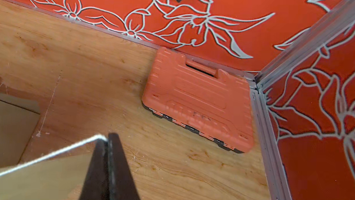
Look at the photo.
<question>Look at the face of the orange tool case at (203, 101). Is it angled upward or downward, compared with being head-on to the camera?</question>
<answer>Up.</answer>
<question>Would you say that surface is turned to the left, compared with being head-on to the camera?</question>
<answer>No.</answer>
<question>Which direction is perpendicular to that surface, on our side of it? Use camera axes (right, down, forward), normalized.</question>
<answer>(0.37, -0.46, -0.81)</answer>
